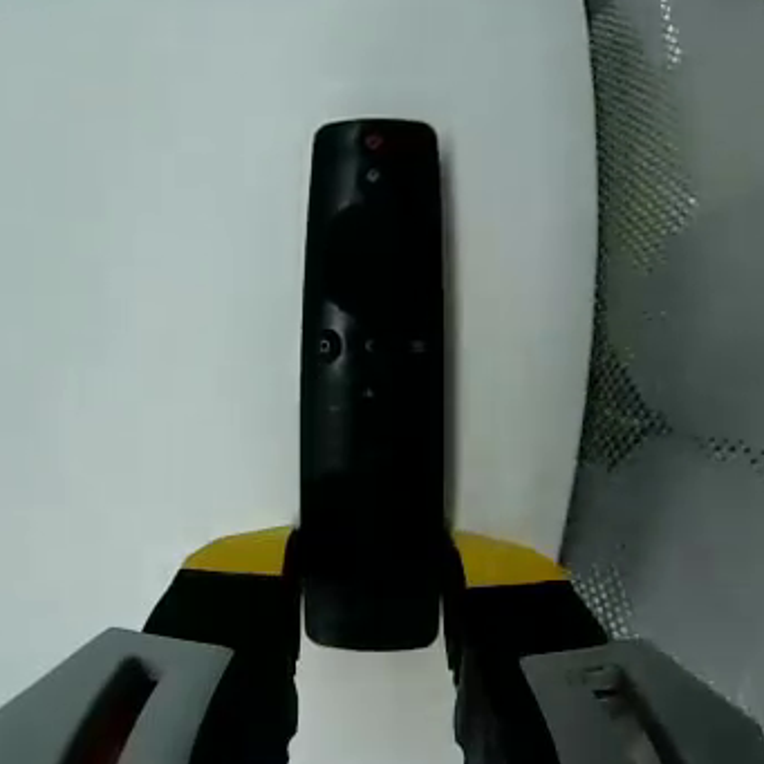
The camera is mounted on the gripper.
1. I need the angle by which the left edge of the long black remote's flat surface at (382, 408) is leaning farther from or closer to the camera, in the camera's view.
1 degree closer to the camera
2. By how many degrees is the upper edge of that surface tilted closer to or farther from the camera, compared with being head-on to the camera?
7 degrees closer to the camera
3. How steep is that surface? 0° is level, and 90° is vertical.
6 degrees
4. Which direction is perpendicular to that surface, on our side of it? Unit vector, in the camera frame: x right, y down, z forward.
(0.01, 0.07, -1.00)
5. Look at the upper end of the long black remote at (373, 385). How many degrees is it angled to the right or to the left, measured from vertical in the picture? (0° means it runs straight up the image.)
1 degree to the right
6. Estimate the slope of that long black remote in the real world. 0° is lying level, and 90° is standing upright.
5 degrees
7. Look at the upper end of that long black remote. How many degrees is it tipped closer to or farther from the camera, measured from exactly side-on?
6 degrees closer to the camera
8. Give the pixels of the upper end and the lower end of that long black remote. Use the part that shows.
(378, 119) and (368, 649)
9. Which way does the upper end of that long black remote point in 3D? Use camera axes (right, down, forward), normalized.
(0.02, -1.00, -0.07)
